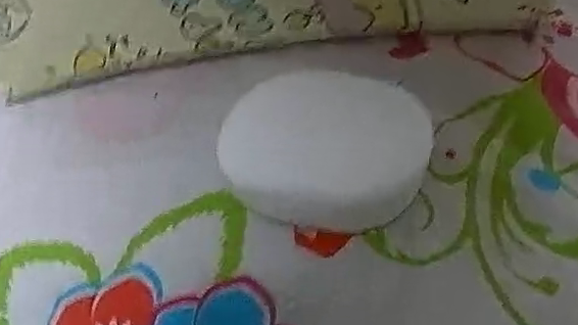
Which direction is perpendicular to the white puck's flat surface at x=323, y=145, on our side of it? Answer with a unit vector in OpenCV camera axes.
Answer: (-0.11, -0.65, -0.75)
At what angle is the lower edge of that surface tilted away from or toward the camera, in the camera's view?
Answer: toward by 42 deg
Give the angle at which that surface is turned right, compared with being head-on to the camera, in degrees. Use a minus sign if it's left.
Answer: -5
